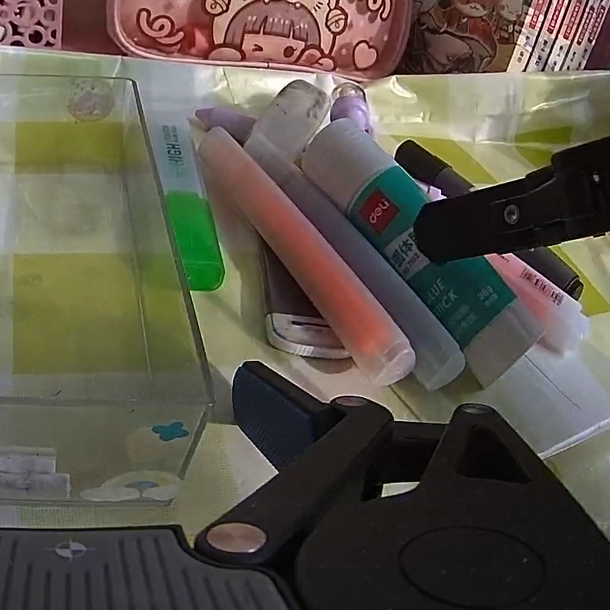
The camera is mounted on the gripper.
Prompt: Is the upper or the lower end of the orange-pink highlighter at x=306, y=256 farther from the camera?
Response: the upper end

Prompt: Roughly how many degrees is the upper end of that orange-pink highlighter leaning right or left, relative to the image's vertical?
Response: 40 deg left

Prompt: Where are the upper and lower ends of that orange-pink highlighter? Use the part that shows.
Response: x=202, y=138 and x=403, y=378

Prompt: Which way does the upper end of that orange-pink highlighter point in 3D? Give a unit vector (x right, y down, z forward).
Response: (-0.51, -0.66, 0.56)

